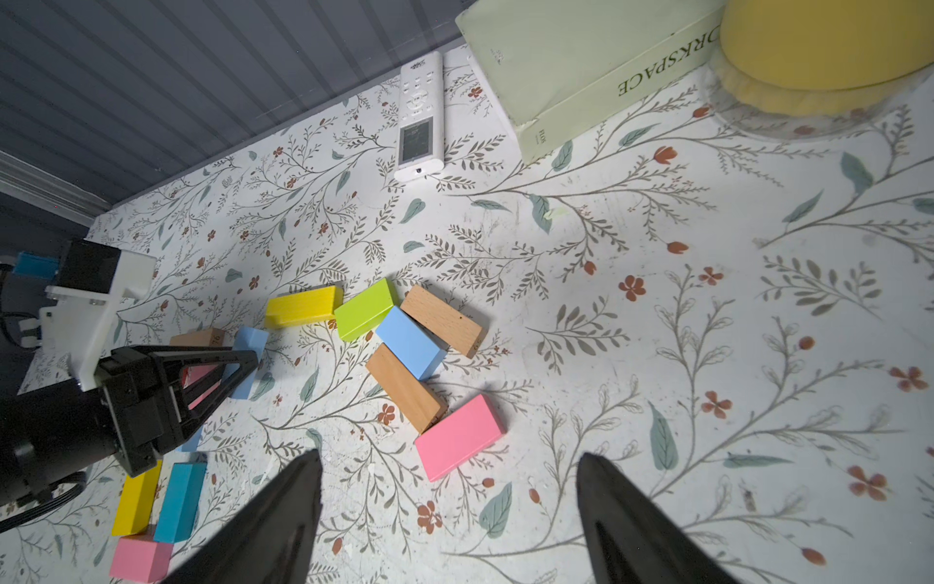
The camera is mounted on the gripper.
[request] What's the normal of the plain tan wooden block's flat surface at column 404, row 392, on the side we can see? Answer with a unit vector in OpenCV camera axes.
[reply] (-0.36, -0.33, -0.87)
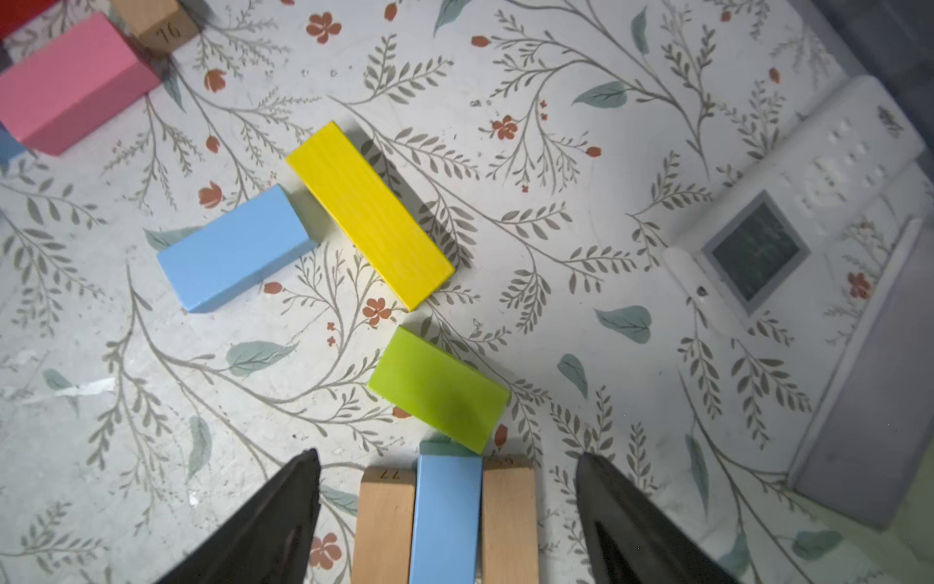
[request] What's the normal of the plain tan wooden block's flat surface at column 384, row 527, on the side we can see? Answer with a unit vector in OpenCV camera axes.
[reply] (0.12, -0.05, -0.99)
